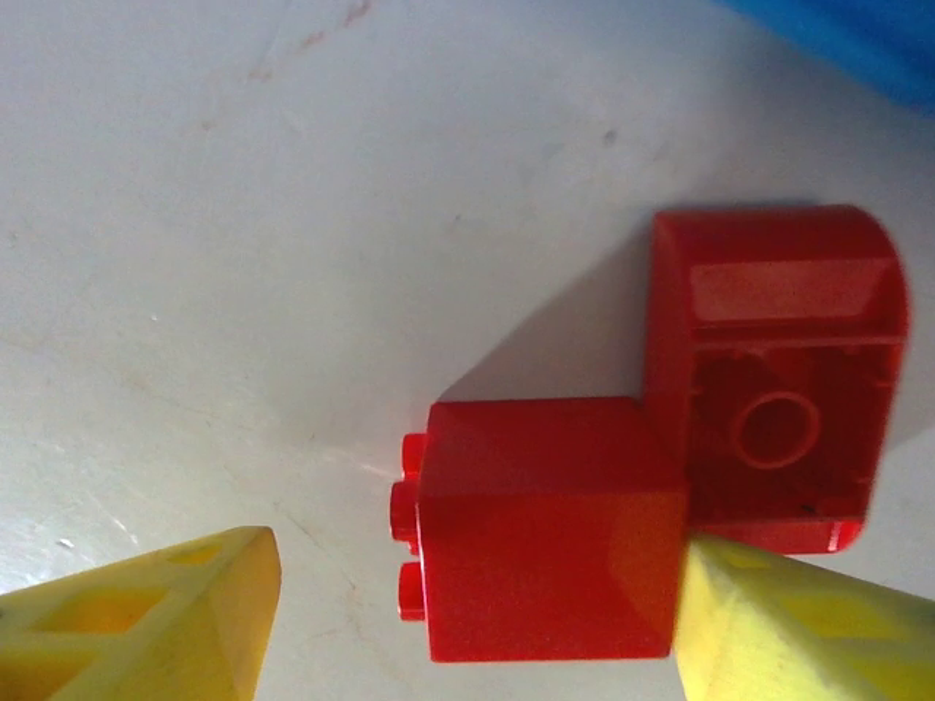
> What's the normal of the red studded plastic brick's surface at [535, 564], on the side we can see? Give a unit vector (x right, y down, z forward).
x=0.02, y=0.31, z=-0.95
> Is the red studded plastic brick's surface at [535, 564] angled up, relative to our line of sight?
No.
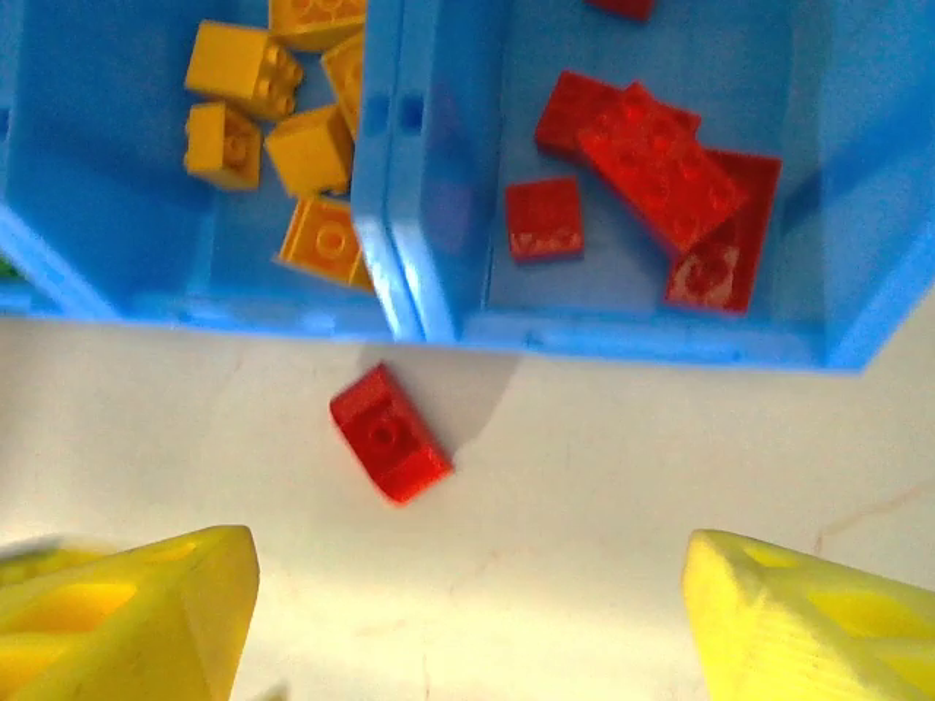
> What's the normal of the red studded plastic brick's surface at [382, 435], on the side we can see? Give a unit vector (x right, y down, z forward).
x=-0.06, y=-0.10, z=-0.99
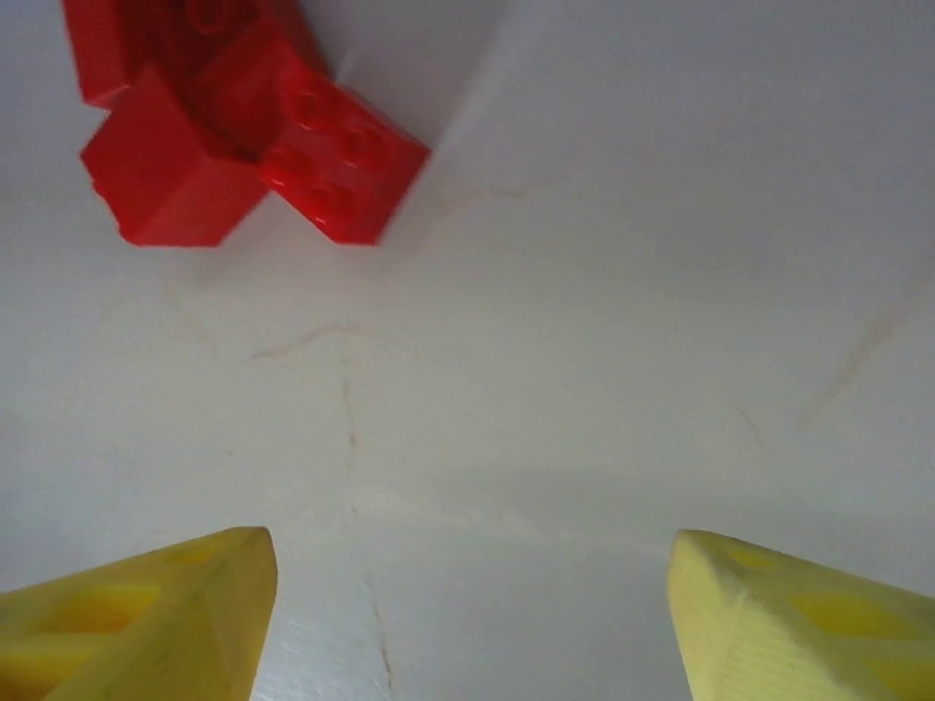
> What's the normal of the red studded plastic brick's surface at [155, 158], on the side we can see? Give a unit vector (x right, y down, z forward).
x=-0.33, y=0.15, z=-0.93
